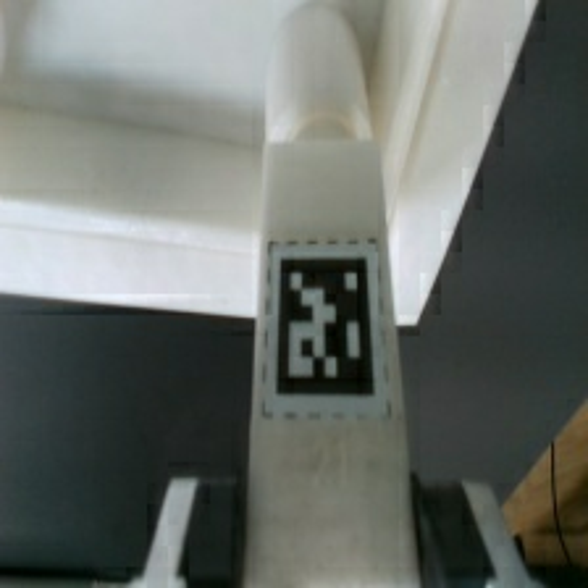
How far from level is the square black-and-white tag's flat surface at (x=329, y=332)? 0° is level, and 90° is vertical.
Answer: 81 deg
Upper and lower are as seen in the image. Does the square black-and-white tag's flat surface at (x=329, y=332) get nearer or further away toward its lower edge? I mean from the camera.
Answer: Nearer
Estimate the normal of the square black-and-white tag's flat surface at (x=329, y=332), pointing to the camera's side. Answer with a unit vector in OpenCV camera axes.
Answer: (0.01, -0.47, -0.88)
